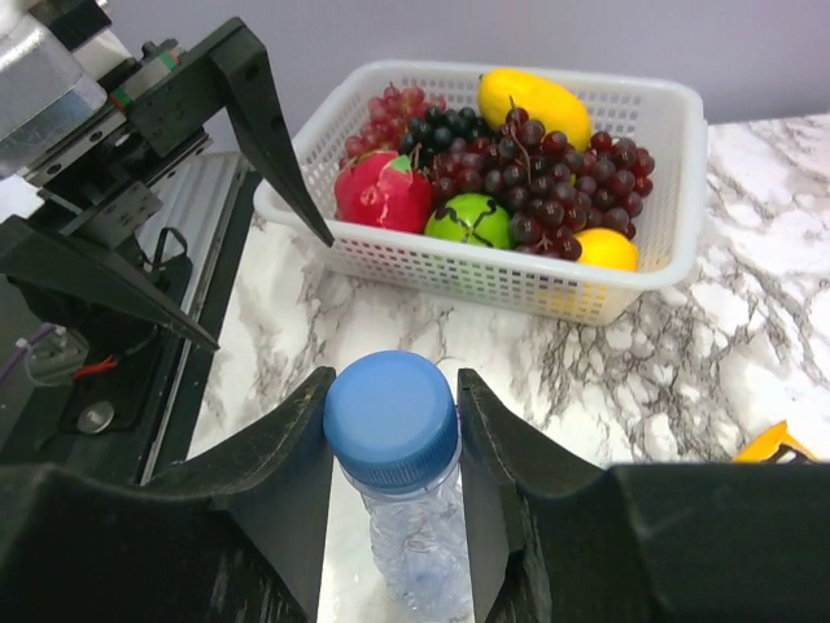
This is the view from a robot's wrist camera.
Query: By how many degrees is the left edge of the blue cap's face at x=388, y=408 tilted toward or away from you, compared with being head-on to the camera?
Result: 9° away from me.
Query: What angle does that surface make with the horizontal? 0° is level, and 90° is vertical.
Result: 3°.
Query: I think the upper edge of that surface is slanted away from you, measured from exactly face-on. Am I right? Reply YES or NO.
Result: YES
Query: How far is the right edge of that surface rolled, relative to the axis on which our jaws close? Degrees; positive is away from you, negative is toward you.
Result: -5
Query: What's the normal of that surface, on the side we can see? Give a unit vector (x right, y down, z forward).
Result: [-0.09, -0.66, -0.75]
